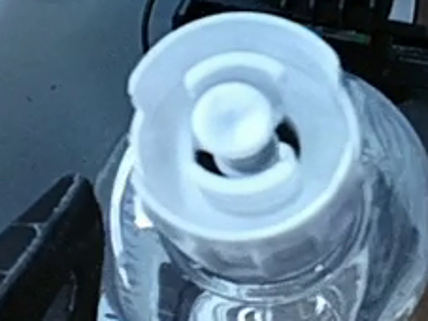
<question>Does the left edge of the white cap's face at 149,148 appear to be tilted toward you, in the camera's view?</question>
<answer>No</answer>
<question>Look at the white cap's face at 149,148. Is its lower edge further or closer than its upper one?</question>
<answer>Closer</answer>
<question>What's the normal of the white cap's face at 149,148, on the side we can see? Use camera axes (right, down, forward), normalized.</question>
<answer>x=-0.19, y=-0.12, z=-0.97</answer>
